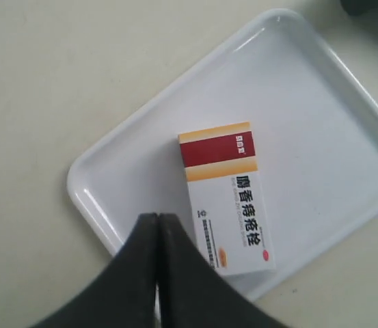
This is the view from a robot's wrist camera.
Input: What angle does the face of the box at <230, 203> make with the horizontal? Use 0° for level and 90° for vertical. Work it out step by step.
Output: Normal (right, down, forward): x=0.00, y=0.06, z=-1.00
Up: x=-0.02, y=0.02, z=-1.00
Result: 3 deg.
